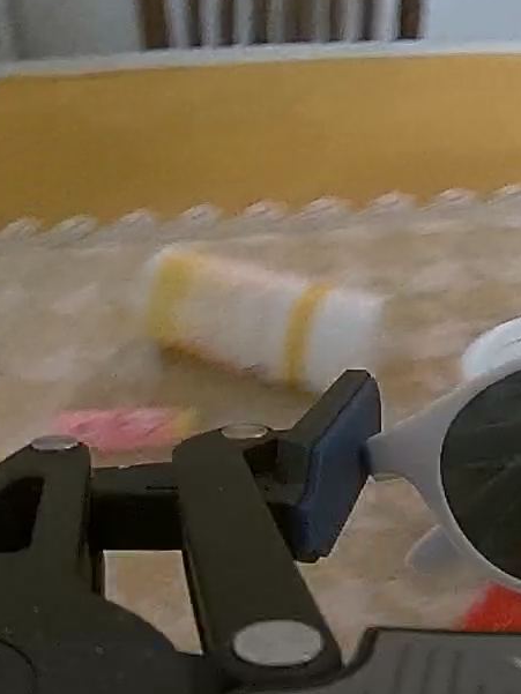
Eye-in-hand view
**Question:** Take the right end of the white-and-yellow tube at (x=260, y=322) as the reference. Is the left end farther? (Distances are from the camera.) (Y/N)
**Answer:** Y

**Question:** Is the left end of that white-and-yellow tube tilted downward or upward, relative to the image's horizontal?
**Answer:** Upward

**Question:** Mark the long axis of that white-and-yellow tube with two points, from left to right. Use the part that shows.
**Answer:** (x=140, y=290) and (x=381, y=352)

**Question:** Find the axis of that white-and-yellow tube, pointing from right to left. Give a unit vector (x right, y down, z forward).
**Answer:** x=-0.91, y=-0.23, z=0.34

